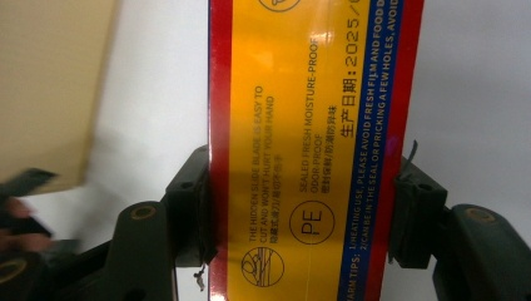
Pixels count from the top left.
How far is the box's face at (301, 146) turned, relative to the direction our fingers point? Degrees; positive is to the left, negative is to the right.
3
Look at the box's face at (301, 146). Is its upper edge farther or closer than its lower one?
closer
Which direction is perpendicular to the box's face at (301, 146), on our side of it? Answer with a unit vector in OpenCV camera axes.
x=-0.05, y=0.20, z=-0.98
